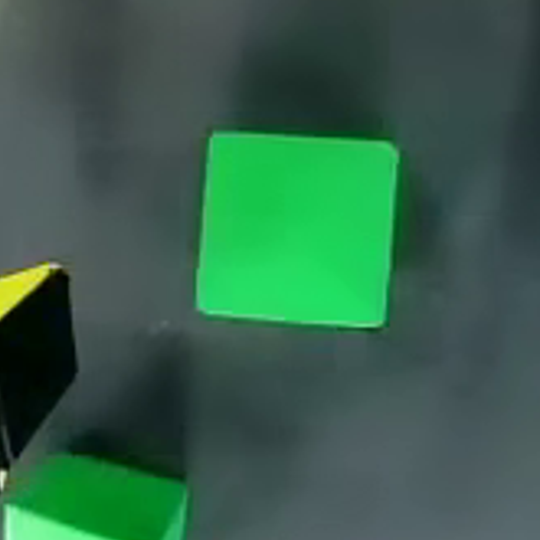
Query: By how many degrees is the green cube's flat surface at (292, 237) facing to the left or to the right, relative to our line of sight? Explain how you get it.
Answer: Normal (right, down, forward): [-0.10, 0.14, -0.99]
Result: 4° to the left
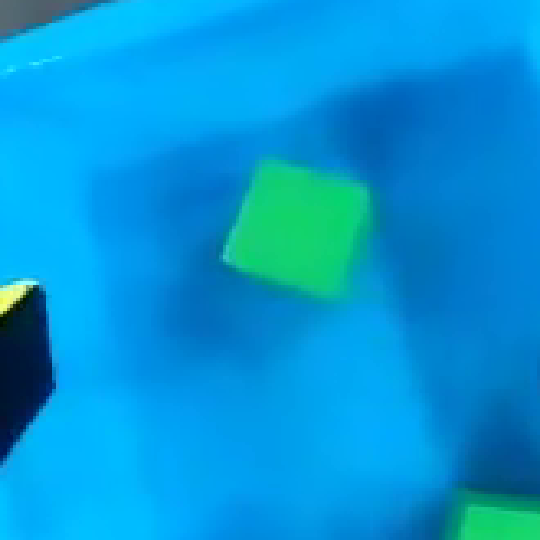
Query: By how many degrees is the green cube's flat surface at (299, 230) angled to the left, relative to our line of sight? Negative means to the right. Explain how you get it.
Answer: Normal (right, down, forward): [-0.19, -0.16, -0.97]
Result: 9
